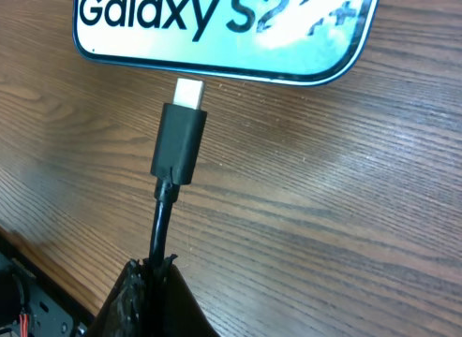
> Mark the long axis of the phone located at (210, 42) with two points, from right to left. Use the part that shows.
(365, 47) and (73, 38)
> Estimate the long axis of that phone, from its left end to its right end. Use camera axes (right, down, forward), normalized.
(0.95, 0.21, -0.23)
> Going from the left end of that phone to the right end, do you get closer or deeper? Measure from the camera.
Closer
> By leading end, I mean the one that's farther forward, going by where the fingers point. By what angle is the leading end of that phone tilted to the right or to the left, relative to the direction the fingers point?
61 degrees left
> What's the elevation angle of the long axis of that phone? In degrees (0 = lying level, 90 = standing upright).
4 degrees
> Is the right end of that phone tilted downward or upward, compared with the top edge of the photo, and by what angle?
2 degrees down
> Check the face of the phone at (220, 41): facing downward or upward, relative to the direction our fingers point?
Up
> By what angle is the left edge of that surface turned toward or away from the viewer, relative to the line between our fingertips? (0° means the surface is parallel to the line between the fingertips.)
28 degrees away
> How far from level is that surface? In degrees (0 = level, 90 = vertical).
13 degrees
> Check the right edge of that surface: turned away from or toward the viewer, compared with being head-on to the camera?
Toward
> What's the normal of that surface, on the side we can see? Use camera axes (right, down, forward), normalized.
(-0.26, 0.16, -0.95)
